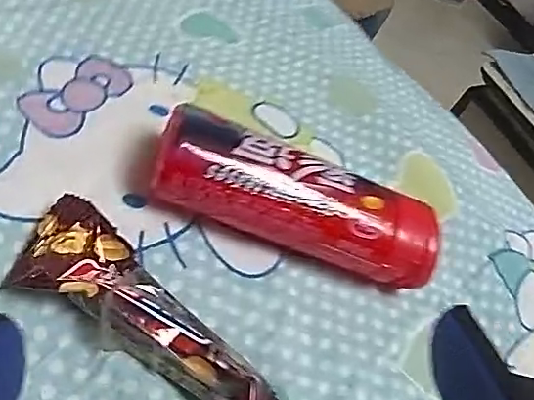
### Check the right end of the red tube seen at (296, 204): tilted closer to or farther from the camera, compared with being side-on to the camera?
farther

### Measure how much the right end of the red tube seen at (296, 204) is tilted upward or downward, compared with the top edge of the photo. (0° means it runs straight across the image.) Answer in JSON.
{"direction": "down", "degrees": 24}

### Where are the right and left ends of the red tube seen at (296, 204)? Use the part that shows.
(437, 265) and (155, 142)

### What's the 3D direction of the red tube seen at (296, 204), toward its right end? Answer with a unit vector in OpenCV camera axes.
x=0.89, y=0.38, z=0.26

